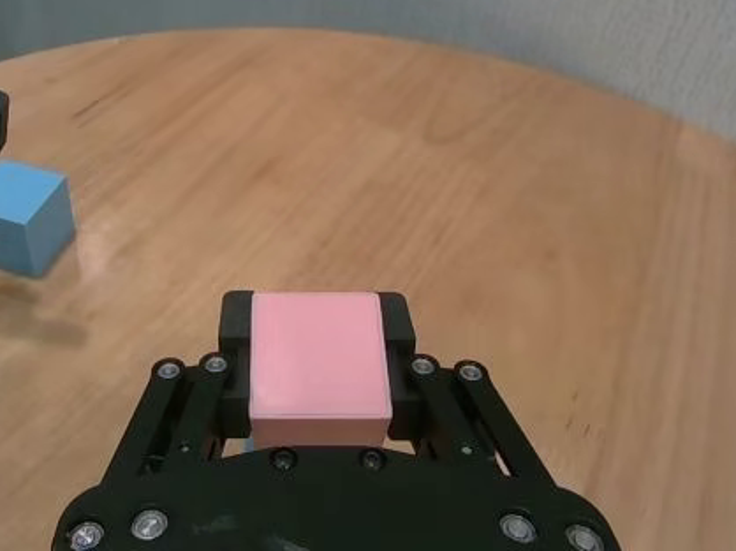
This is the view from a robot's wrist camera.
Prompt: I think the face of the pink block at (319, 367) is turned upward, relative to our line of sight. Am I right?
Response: Yes.

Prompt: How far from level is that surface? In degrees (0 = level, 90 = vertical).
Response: 2 degrees.

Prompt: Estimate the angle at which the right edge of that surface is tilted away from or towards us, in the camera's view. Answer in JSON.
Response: {"direction": "away", "degrees": 4}

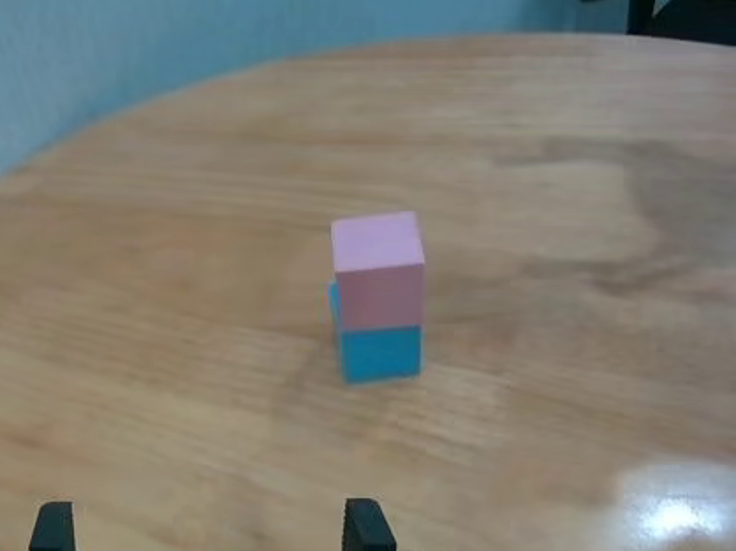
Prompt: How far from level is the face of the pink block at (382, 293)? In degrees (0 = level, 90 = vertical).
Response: 88 degrees.

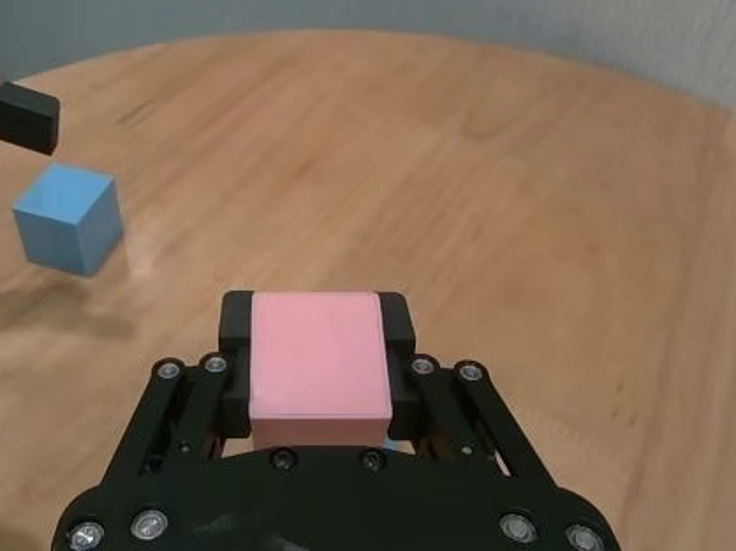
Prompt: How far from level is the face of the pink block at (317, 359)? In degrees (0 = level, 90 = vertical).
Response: 10 degrees.

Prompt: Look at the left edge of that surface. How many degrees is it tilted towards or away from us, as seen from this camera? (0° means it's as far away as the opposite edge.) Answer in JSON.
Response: {"direction": "towards", "degrees": 3}

